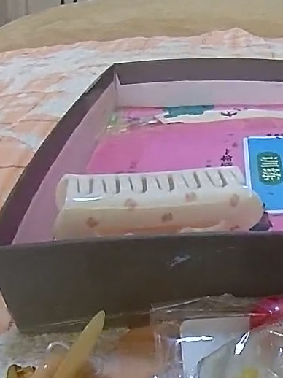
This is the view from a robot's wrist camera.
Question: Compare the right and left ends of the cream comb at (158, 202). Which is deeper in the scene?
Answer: right

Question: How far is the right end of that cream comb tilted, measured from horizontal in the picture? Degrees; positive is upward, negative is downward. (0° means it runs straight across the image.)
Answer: 2

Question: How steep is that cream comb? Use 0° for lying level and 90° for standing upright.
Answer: 10 degrees

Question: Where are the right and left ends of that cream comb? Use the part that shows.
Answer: (264, 202) and (53, 209)

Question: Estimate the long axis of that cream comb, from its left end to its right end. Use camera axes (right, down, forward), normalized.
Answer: (0.99, 0.01, 0.13)

